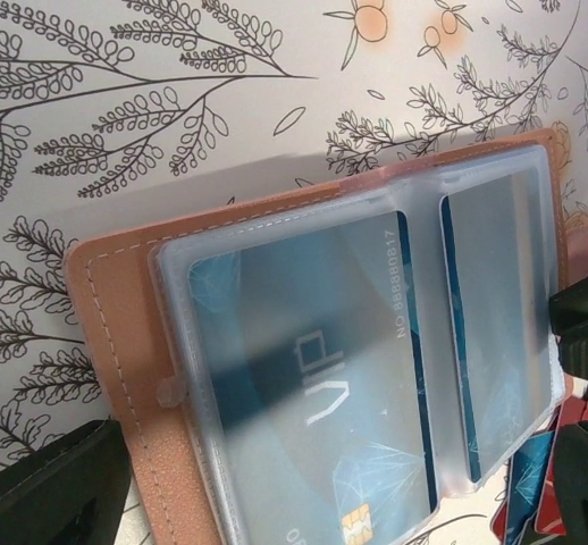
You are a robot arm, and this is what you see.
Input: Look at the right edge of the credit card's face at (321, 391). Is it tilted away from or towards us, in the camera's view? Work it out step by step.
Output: Normal (right, down, forward): x=0.50, y=0.13, z=-0.86
Result: away from us
